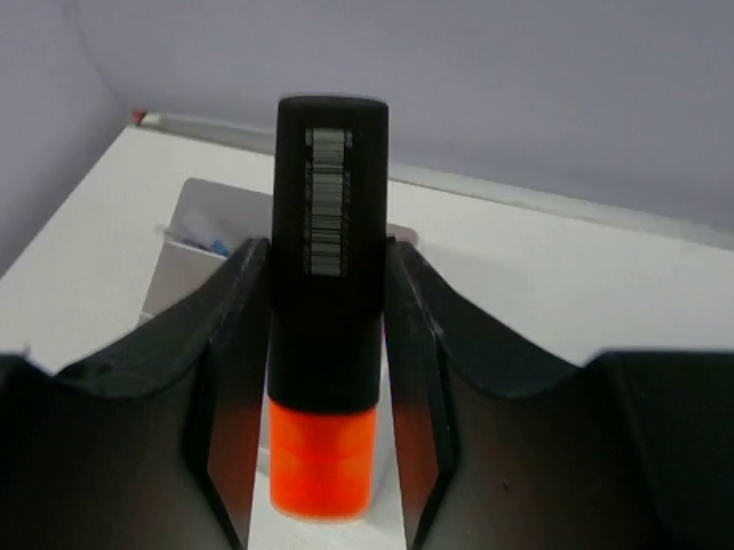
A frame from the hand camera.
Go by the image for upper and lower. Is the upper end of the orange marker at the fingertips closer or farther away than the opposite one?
closer
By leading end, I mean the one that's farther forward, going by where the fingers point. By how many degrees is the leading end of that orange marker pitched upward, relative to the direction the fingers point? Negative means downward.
45
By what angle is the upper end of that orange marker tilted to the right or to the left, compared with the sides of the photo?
right by 2°
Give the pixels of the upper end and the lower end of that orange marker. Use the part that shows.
(333, 97) and (319, 520)
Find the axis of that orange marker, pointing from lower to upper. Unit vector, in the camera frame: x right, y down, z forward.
[0.04, -0.97, -0.24]
